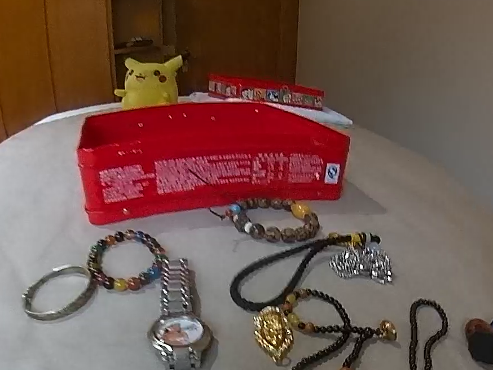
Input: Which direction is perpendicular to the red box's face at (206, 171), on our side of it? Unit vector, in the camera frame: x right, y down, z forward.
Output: [0.36, 0.33, -0.87]
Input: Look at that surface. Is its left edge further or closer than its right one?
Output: closer
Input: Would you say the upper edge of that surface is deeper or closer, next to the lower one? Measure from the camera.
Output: closer
